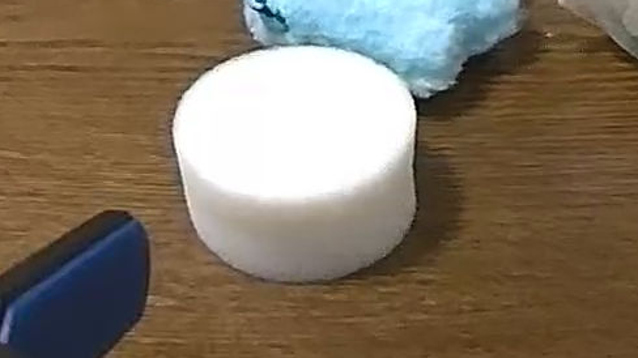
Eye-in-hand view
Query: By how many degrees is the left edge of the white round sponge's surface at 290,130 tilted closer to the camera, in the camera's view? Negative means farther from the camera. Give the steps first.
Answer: Normal (right, down, forward): x=-0.04, y=-0.70, z=-0.72
Result: -5
